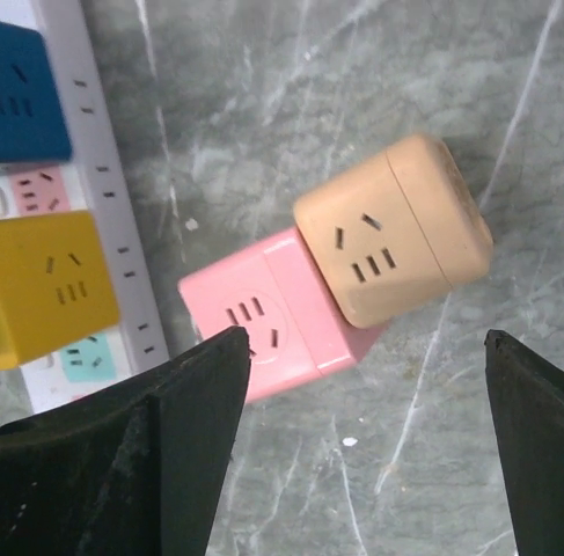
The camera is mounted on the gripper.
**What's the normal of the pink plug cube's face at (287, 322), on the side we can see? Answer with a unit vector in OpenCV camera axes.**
x=-0.41, y=0.20, z=-0.89

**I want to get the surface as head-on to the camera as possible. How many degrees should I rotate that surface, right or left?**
turn it right by 24°

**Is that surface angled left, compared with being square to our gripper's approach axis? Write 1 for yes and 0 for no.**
1

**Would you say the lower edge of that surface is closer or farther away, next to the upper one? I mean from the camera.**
farther away

